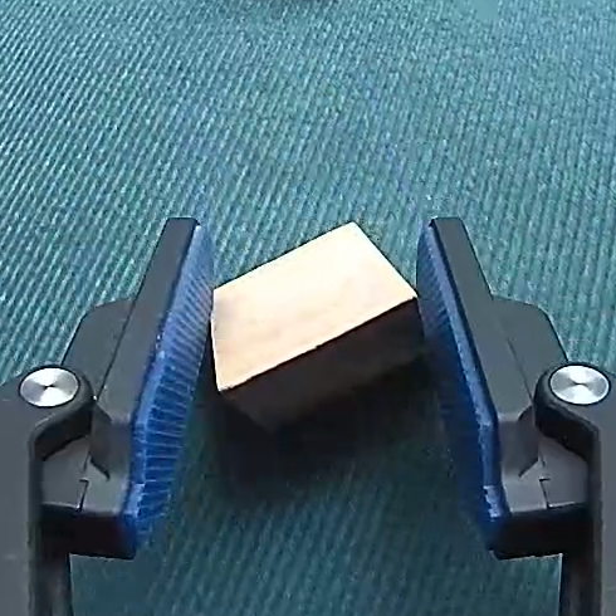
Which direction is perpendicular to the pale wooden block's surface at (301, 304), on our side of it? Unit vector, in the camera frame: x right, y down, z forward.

(-0.41, -0.57, -0.71)

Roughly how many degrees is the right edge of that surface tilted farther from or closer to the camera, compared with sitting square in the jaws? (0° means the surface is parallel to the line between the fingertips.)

24 degrees closer

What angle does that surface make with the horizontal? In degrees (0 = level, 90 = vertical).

23 degrees

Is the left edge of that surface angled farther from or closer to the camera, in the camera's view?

Farther

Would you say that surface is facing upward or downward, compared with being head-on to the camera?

Up

